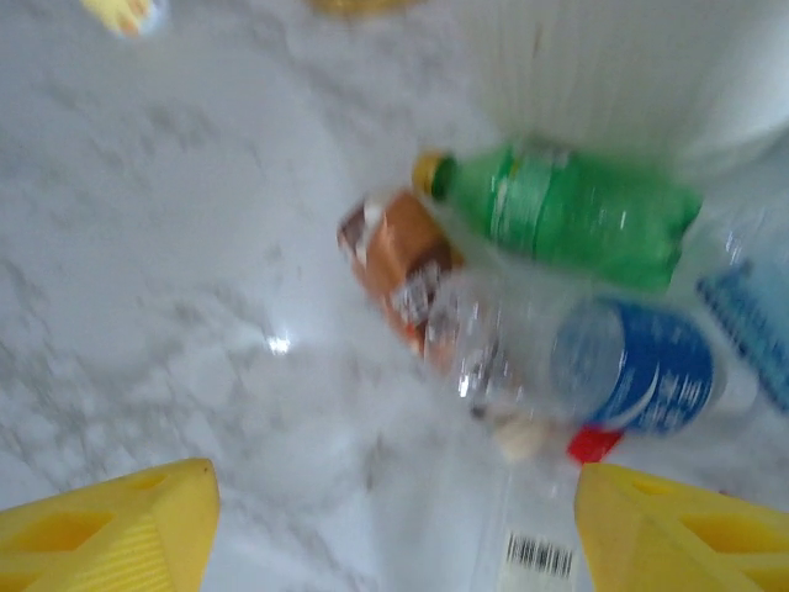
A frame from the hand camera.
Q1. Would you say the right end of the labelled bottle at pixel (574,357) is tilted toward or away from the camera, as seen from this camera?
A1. Away from the camera

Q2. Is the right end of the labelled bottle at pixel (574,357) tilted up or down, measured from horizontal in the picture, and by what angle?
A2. Down by 10°

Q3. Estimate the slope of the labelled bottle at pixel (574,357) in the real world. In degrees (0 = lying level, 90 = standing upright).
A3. 22°

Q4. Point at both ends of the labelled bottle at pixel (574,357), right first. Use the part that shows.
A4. (758,388) and (427,332)

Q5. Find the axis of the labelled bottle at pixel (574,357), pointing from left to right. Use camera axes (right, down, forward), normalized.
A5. [0.98, 0.18, 0.09]

